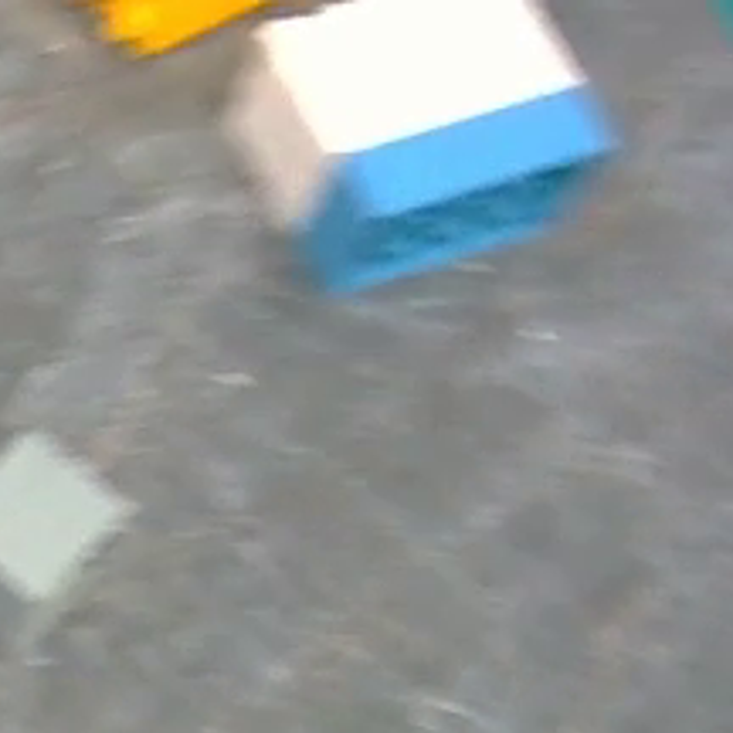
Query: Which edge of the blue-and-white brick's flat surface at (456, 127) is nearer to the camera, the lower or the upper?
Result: The lower edge.
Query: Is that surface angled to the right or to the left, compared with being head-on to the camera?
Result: Right.
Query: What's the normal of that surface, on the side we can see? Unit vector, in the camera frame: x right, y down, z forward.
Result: x=0.35, y=-0.51, z=-0.79
